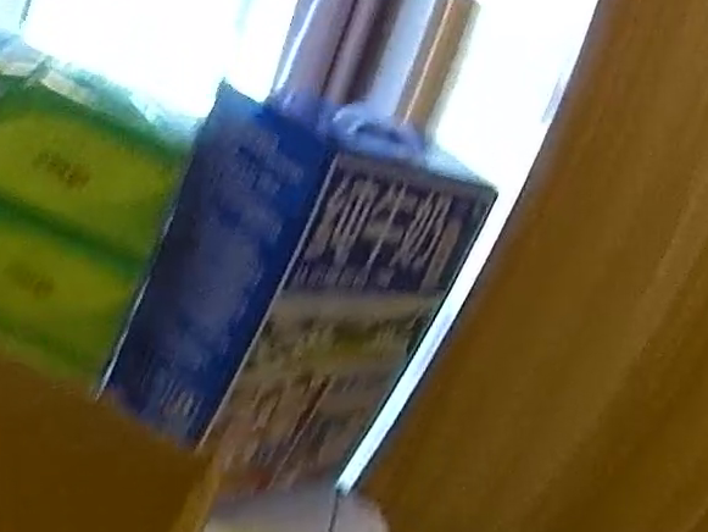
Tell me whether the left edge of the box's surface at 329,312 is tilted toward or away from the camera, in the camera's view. Toward the camera
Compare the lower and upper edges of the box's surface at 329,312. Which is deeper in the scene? The lower edge
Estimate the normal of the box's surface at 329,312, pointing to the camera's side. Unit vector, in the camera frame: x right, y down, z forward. [0.69, 0.55, -0.48]
